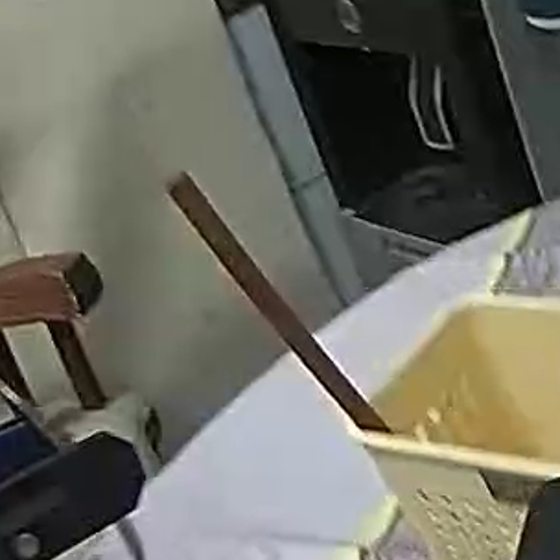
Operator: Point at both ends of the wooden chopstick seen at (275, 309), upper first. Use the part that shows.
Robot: (173, 177) and (383, 437)
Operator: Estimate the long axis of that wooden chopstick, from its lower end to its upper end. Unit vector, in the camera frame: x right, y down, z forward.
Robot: (-0.61, -0.75, -0.24)
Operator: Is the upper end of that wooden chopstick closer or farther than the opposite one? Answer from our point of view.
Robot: Closer.
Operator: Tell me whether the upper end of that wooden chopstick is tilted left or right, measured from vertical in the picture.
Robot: Left.
